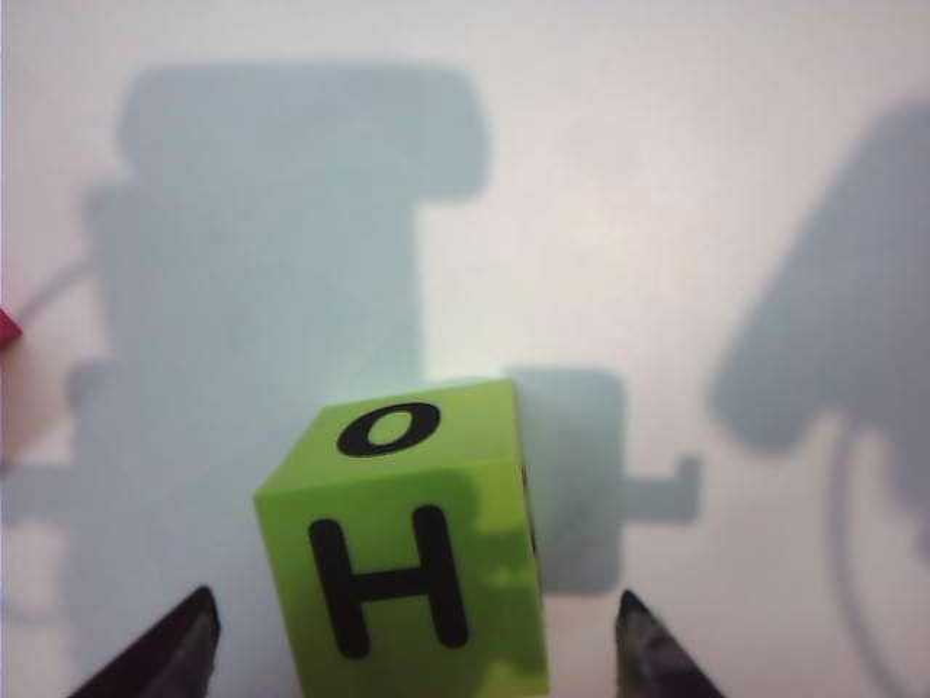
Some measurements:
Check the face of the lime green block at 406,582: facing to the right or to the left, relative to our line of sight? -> to the left
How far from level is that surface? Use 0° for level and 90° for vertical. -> 0 degrees
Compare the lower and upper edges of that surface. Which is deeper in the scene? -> the lower edge
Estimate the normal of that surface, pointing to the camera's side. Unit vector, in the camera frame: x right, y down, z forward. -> x=-0.08, y=0.23, z=-0.97
